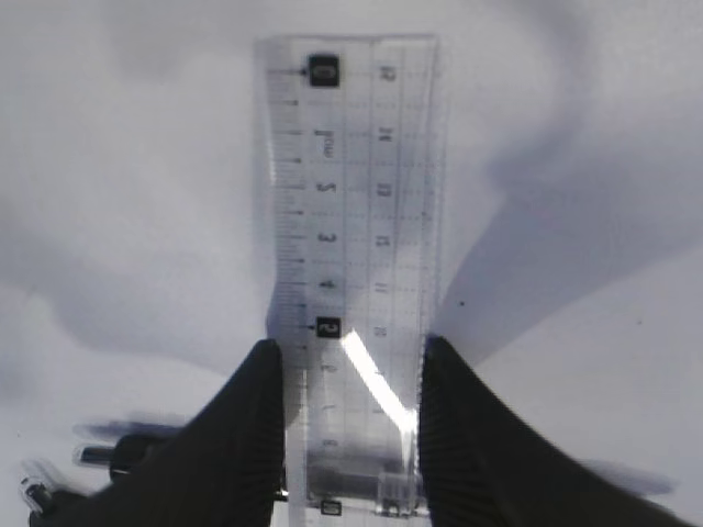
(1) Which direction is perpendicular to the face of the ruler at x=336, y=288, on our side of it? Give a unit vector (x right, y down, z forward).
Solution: [-0.10, 0.48, -0.87]
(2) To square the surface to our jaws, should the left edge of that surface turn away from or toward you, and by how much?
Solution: Turn it 7 degrees toward me
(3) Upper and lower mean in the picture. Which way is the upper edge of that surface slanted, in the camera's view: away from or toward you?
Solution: Toward me
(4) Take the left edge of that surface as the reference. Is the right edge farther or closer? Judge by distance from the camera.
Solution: Closer
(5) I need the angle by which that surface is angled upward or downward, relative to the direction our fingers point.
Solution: 2 degrees downward
